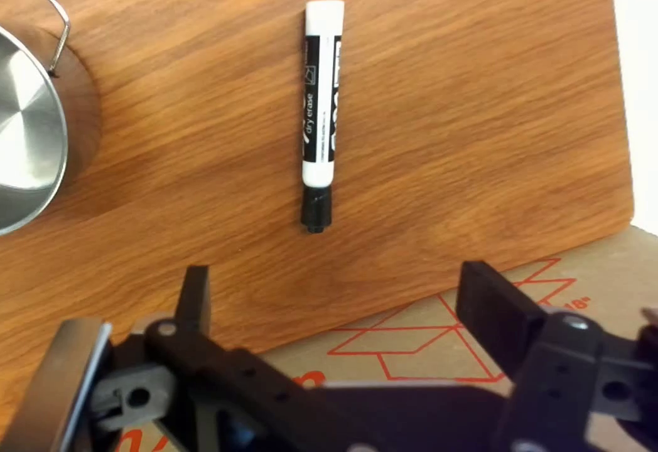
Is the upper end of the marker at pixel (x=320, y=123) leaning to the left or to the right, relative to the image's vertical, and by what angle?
2° right

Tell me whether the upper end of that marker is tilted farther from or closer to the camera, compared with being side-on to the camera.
closer

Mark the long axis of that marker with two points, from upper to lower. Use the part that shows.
(x=324, y=0) and (x=316, y=233)

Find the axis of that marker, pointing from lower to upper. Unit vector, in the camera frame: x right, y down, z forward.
(0.04, -0.94, -0.35)

